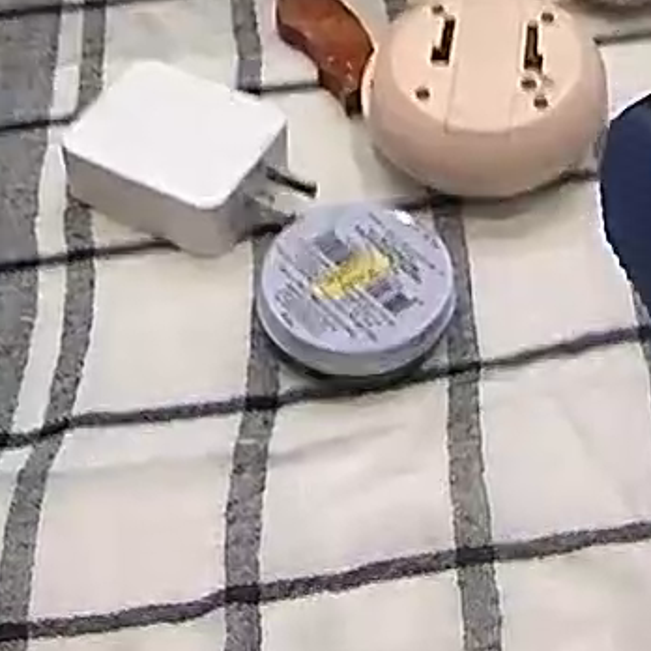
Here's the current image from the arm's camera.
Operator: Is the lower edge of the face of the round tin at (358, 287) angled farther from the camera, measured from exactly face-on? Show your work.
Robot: Normal (right, down, forward): [0.01, -0.55, -0.83]
Result: no
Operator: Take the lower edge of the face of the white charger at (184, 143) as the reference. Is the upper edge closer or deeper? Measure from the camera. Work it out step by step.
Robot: Normal (right, down, forward): [0.01, -0.56, -0.83]
Result: deeper
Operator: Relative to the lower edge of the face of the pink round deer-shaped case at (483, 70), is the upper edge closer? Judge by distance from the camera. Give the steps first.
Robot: Normal (right, down, forward): [-0.03, -0.49, -0.87]
Result: no
